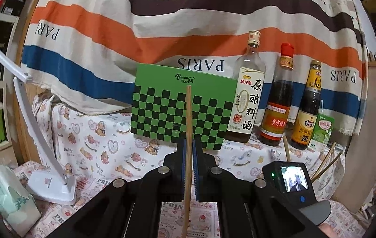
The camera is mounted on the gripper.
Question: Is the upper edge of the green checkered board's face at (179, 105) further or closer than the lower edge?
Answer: Closer.

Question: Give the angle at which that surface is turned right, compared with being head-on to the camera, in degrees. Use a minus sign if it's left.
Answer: -6

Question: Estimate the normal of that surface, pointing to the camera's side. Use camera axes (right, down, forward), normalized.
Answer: [-0.05, 0.29, -0.95]

